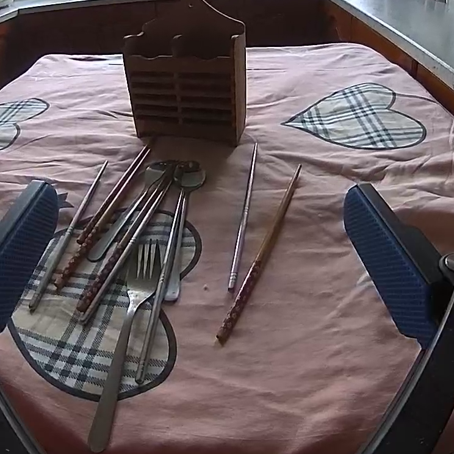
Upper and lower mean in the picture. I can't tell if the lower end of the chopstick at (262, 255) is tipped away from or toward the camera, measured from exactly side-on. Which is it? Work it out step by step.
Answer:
Ends: lower (218, 342); upper (300, 164)
Axis, upper to lower (right, down, forward): (-0.37, 0.66, -0.66)
Result: Toward.
